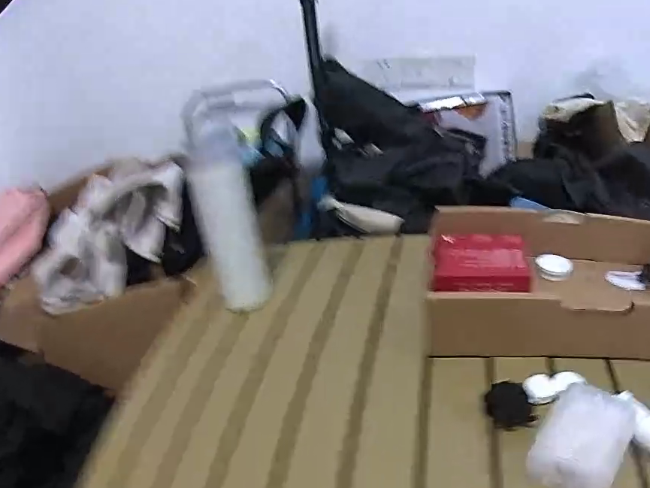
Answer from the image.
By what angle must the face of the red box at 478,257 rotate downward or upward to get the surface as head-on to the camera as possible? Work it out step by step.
Normal (right, down, forward): [-0.19, -0.88, -0.44]
Result: Turn it down by 60 deg
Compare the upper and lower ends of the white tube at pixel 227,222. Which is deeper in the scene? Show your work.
Ends: upper 206,134; lower 254,309
Axis, lower to upper (right, down, forward): [-0.19, -0.88, -0.43]
Result: Lower
